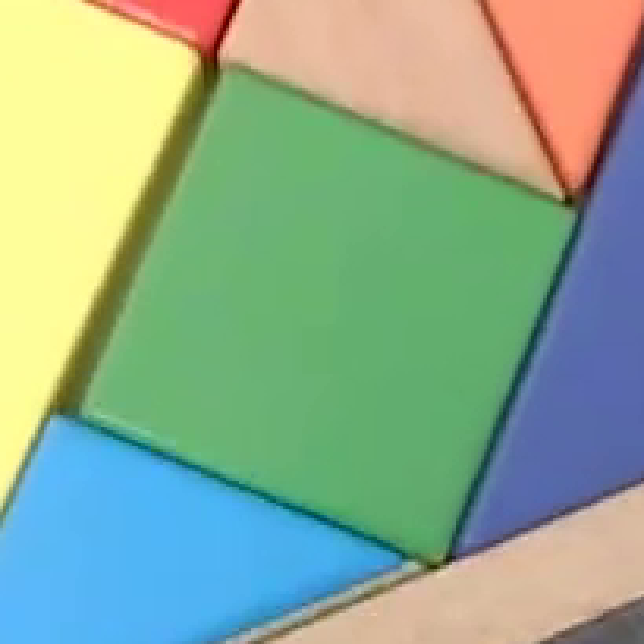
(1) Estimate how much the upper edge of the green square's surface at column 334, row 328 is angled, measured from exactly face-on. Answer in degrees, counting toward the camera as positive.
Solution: -12
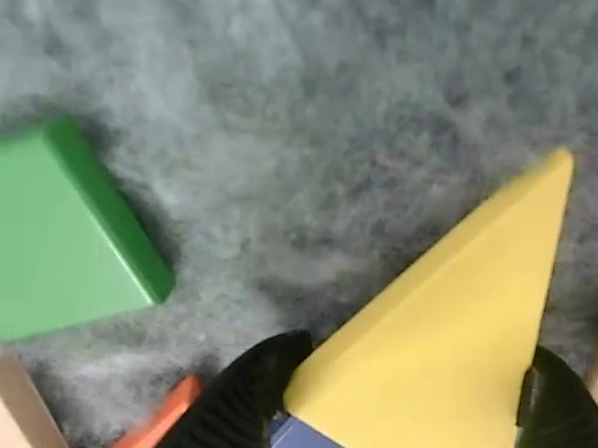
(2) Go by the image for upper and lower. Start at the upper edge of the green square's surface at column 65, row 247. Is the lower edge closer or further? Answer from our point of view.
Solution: Further.
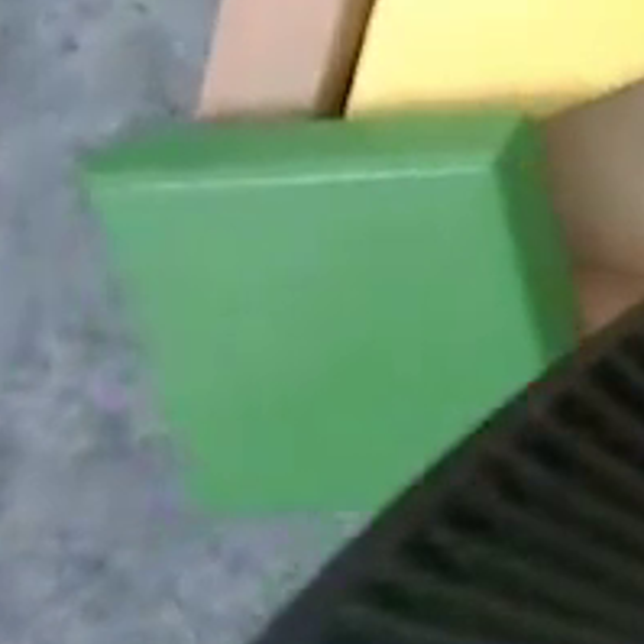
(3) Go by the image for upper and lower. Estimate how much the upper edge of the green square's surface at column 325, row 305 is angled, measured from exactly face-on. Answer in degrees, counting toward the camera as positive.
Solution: 34
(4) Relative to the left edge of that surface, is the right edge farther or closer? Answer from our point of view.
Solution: Closer.
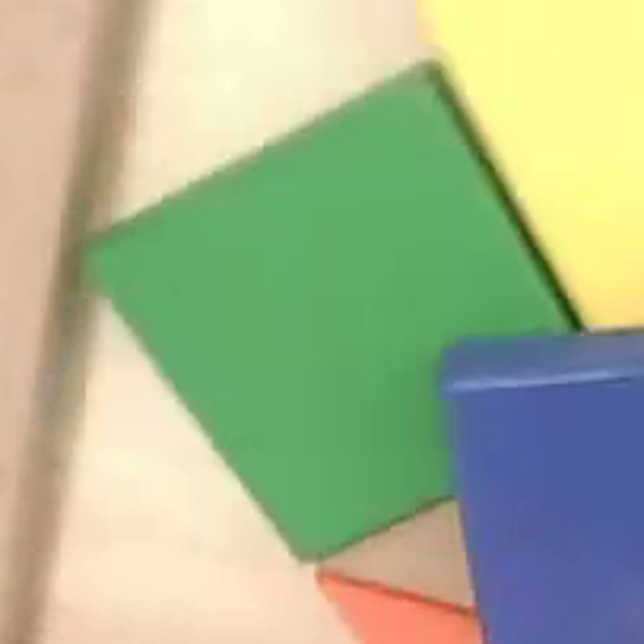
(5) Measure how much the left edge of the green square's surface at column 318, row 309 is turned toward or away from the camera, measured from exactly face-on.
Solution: Away by 13°.
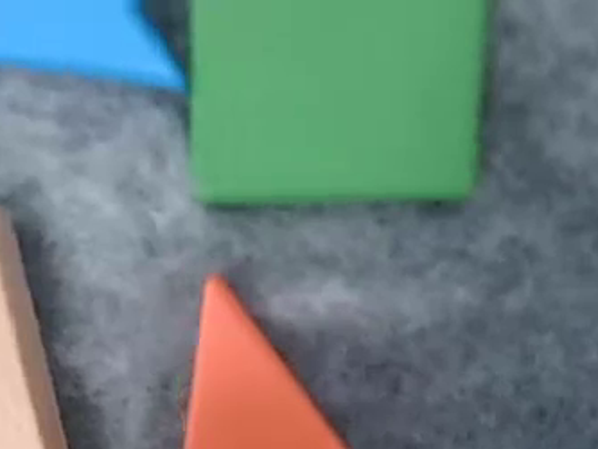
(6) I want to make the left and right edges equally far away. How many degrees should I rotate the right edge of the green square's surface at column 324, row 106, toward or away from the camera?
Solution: Turn it toward the camera by 2°.
